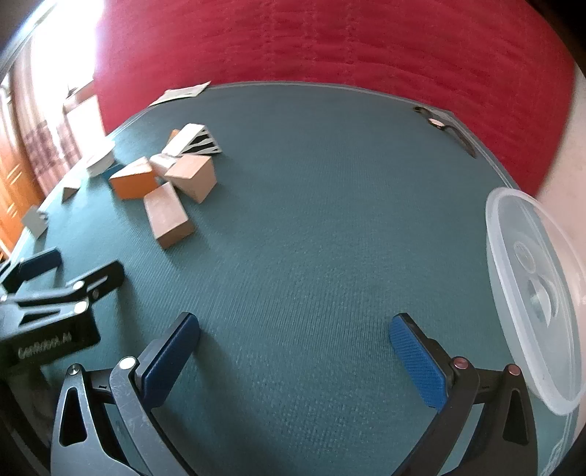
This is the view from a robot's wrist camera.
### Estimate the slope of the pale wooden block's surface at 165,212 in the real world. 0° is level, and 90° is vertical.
2 deg

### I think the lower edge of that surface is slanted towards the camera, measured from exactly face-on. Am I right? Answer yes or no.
Yes

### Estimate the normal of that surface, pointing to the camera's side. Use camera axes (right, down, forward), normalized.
(0.00, -0.61, -0.80)

